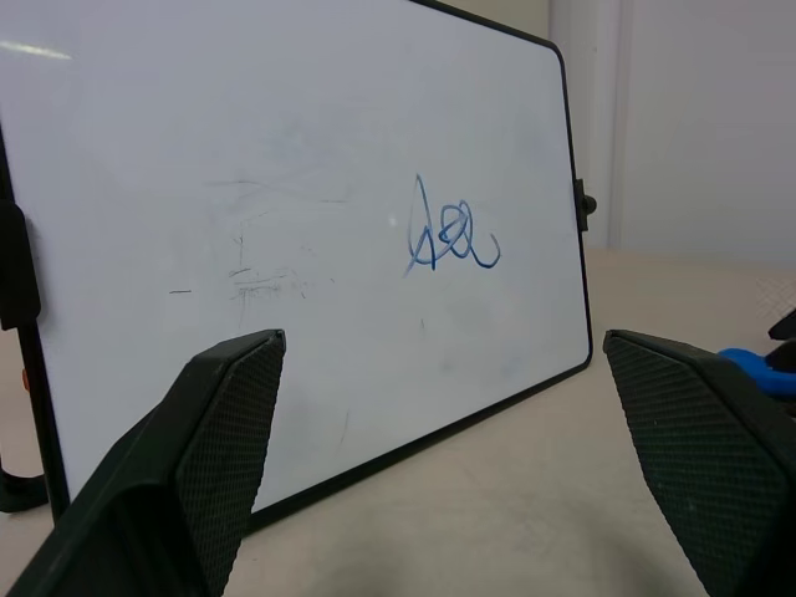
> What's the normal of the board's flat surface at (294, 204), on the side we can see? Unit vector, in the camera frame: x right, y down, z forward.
(0.63, 0.01, -0.78)
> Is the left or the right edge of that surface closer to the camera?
left
